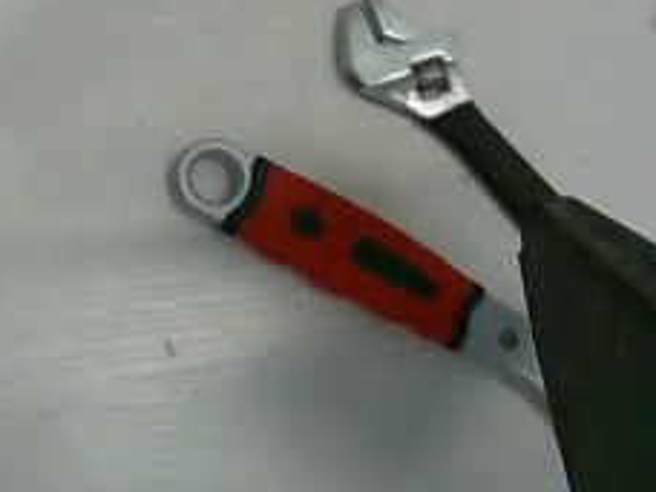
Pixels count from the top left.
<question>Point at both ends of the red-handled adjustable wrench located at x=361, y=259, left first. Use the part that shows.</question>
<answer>x=176, y=158 and x=557, y=366</answer>
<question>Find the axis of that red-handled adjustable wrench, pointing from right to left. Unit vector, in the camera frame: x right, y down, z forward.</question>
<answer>(-0.86, -0.46, -0.22)</answer>
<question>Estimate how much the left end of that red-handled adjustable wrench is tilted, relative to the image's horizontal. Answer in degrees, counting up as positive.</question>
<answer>29</answer>
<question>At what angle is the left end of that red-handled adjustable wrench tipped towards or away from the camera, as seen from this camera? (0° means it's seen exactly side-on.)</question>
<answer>15° towards the camera</answer>
